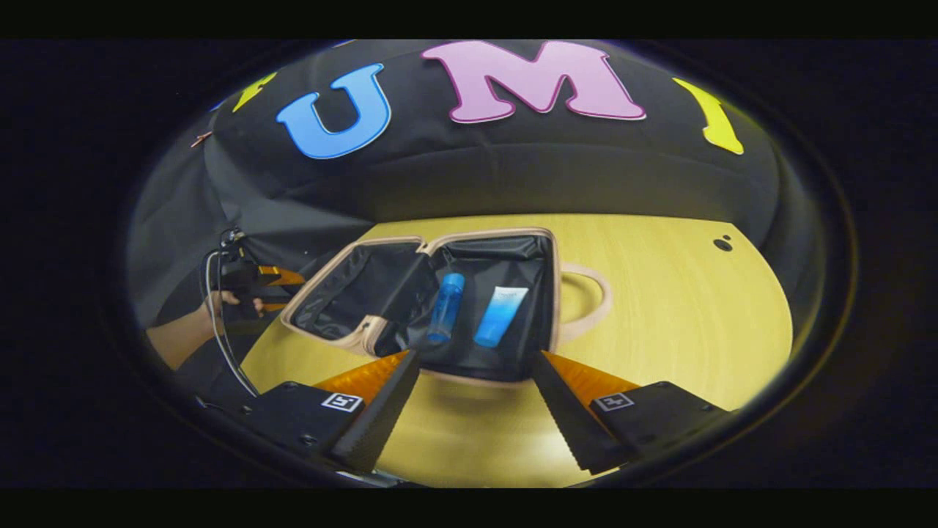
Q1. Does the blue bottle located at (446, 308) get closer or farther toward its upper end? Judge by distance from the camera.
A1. Farther.

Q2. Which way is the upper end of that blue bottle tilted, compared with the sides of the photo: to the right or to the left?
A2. Right.

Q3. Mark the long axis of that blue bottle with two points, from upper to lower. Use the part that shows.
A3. (455, 273) and (437, 343)

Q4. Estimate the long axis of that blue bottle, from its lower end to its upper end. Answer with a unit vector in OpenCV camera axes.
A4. x=0.14, y=-0.74, z=0.66

